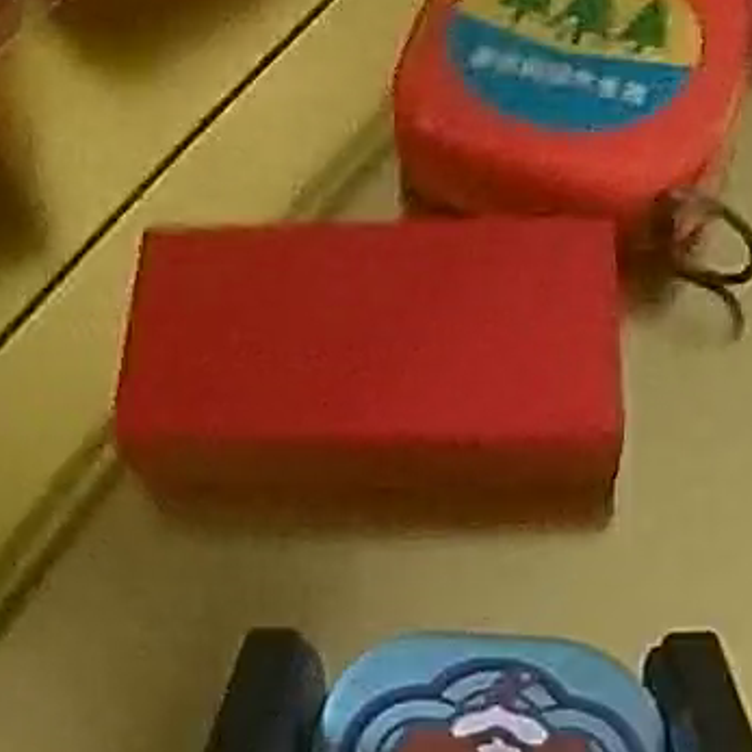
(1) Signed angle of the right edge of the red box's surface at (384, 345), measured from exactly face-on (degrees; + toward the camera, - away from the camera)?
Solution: 8
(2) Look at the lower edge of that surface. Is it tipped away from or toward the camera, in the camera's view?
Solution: Toward the camera.
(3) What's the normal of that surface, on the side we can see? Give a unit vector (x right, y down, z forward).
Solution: (-0.12, -0.42, -0.90)
